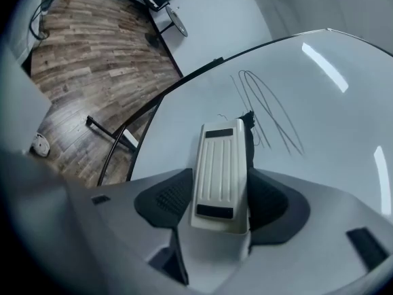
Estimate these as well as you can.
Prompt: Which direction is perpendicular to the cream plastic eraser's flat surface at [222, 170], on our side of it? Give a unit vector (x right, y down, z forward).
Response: x=-0.41, y=-0.31, z=-0.86

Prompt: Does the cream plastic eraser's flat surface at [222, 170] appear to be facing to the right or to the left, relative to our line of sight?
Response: Left.

